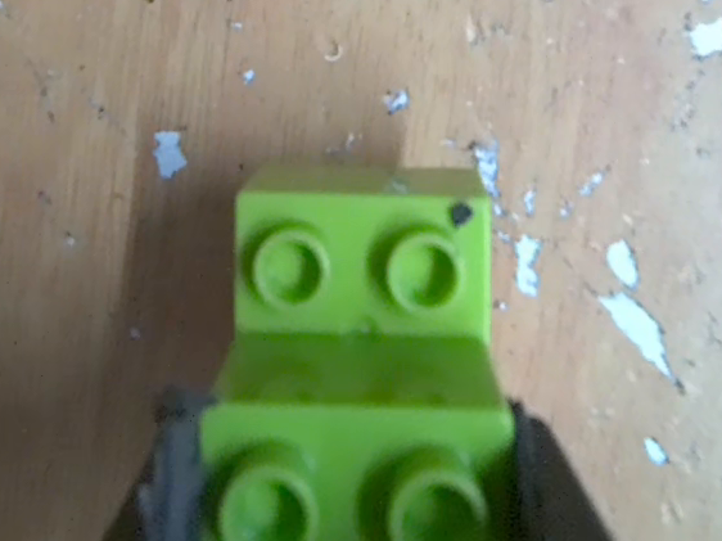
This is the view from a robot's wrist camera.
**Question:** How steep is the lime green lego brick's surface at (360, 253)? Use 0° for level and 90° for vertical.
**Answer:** 5 degrees

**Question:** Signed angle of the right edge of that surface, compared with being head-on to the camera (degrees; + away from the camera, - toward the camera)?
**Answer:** 1

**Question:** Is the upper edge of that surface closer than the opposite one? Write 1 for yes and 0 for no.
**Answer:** 1

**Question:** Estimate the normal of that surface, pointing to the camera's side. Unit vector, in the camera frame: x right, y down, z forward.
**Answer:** (0.03, 0.21, -0.98)

